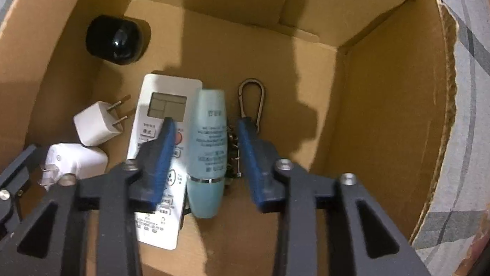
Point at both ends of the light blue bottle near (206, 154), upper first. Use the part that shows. (208, 89) and (204, 218)
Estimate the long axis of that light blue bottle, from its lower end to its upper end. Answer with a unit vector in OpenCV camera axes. x=0.01, y=-1.00, z=-0.05
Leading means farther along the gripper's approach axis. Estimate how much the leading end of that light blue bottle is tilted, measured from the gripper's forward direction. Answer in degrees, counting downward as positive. -60
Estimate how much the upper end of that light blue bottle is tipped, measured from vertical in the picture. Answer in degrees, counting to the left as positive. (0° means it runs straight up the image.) -2
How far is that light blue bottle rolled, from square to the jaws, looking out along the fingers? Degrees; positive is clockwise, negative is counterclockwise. 2
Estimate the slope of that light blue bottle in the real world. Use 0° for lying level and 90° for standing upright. 1°
